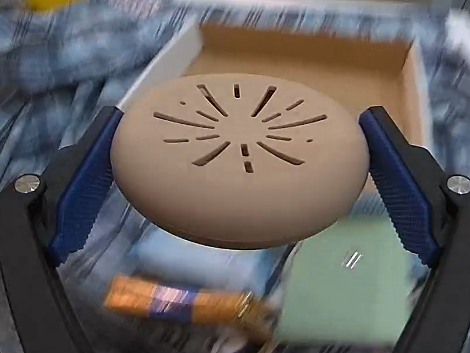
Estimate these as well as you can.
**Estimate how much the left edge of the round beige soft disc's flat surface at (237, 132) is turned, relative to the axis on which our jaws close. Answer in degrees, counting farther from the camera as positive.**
-2

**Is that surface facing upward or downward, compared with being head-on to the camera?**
Up

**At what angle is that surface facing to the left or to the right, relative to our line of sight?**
3 degrees right

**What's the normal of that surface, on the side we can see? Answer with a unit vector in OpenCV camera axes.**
x=0.03, y=-0.68, z=-0.74

